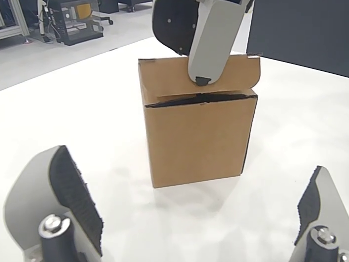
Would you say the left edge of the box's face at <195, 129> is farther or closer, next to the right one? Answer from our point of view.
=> Closer.
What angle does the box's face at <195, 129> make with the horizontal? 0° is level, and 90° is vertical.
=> 84 degrees.
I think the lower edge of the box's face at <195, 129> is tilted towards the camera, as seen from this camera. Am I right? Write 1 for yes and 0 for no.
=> 0
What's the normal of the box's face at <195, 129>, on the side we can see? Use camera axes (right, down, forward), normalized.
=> (0.13, 0.48, -0.87)
